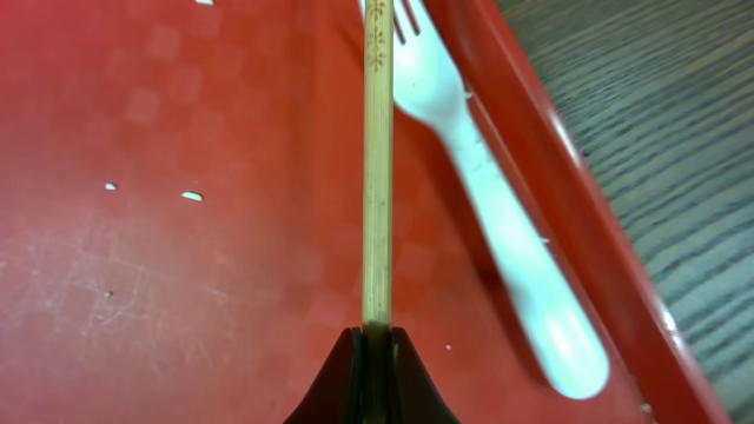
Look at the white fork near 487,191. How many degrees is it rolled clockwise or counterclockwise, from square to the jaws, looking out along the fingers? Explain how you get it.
Ends: upper 386,5; lower 596,394
Axis, lower to upper (right, down, forward): (-0.46, -0.89, 0.07)
Fingers: (0.01, -0.44, 0.90)
Result: counterclockwise by 32 degrees
